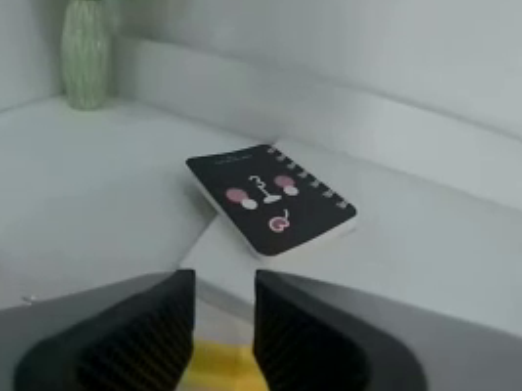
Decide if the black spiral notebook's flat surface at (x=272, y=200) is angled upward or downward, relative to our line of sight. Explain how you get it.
Normal (right, down, forward): [0.16, -0.78, -0.60]
Result: Upward
